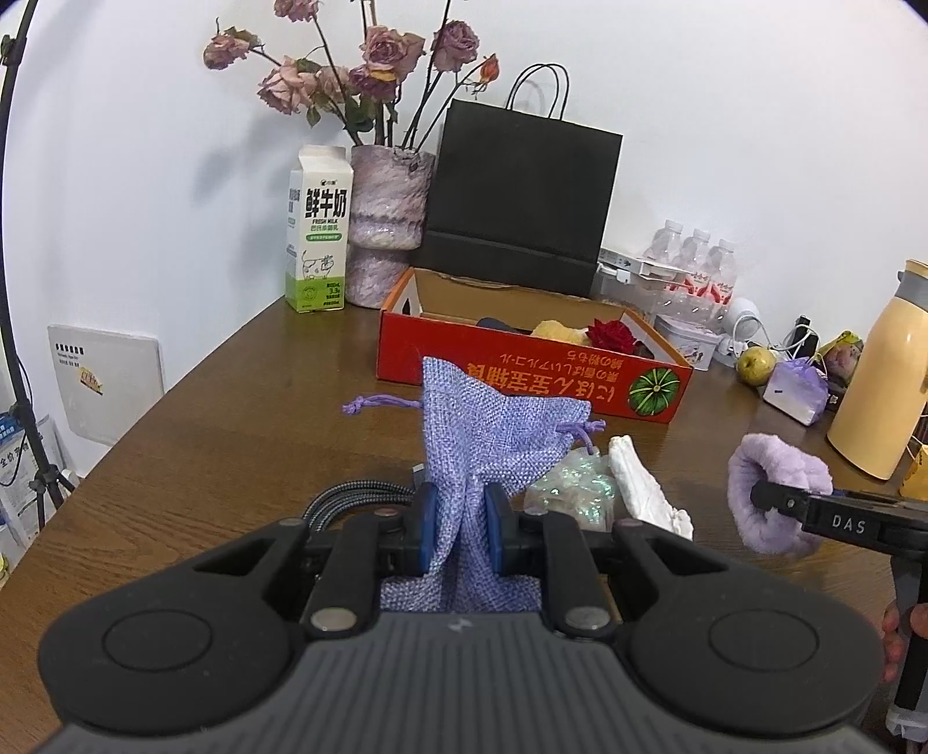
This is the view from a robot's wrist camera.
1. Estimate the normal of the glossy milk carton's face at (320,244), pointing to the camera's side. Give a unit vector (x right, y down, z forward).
(0.58, 0.42, -0.69)
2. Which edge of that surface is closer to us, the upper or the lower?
Upper
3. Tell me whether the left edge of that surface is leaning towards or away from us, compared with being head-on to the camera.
Towards
